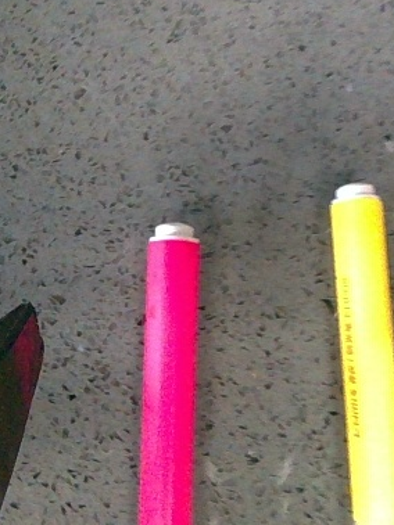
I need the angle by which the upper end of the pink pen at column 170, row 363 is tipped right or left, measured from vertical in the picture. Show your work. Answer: Ends: upper column 176, row 223; lower column 165, row 524
Result: right by 2 degrees
